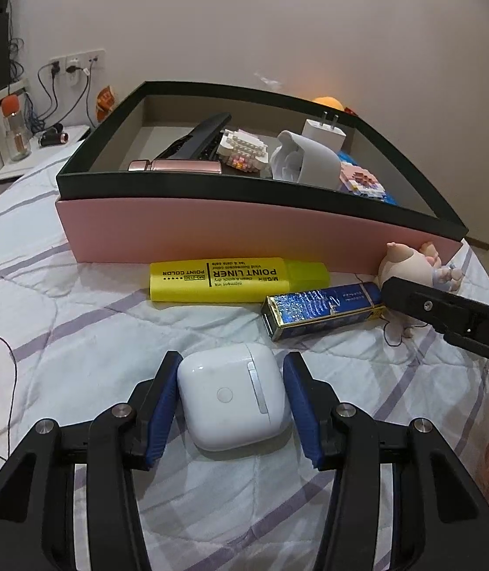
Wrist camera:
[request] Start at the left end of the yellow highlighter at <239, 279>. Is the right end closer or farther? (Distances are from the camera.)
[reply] farther
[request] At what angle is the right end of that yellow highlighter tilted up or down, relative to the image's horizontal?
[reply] up by 3 deg
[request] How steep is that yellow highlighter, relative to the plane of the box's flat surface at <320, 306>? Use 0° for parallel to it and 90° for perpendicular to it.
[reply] 0 deg
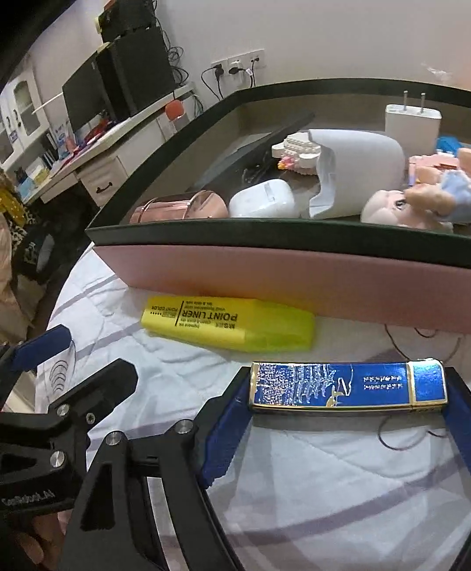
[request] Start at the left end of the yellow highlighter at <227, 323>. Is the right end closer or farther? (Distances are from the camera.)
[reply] closer
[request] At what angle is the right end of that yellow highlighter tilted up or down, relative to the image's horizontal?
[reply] down by 7 deg
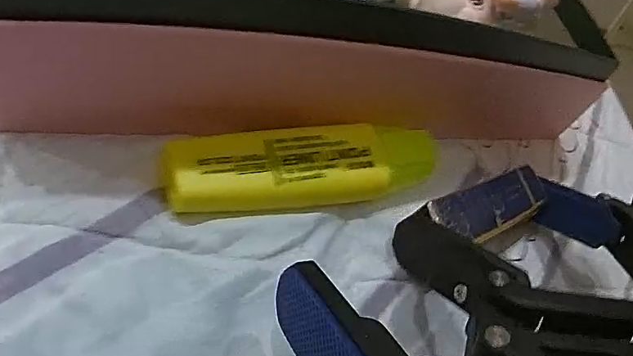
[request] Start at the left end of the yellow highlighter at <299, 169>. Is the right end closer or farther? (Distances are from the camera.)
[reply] farther
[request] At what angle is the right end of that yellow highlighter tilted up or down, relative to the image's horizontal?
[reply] up by 3 deg
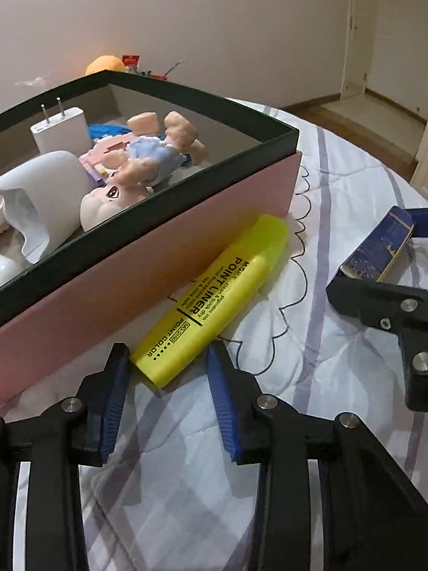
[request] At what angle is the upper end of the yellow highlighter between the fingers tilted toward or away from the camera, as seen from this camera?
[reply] away by 22 deg
